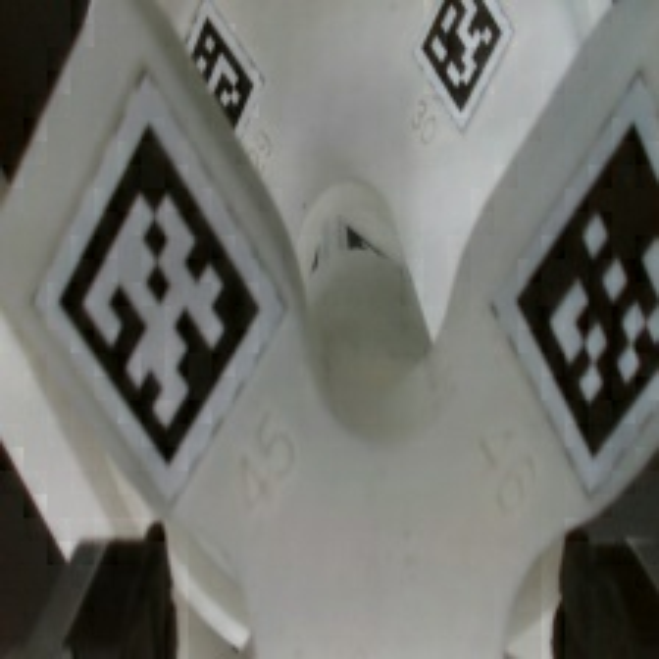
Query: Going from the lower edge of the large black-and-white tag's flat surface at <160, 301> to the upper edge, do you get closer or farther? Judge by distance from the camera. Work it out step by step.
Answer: Normal (right, down, forward): x=0.00, y=0.32, z=-0.95
Result: Closer
